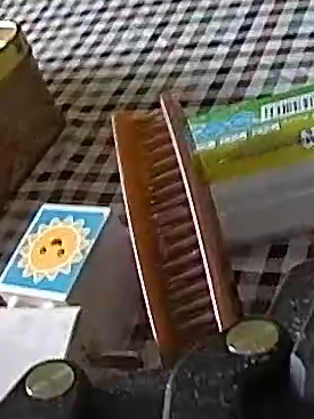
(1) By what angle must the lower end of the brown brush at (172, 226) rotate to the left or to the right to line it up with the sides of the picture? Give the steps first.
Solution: Ends: lower (206, 352); upper (146, 98)
Result: turn it left by 13°
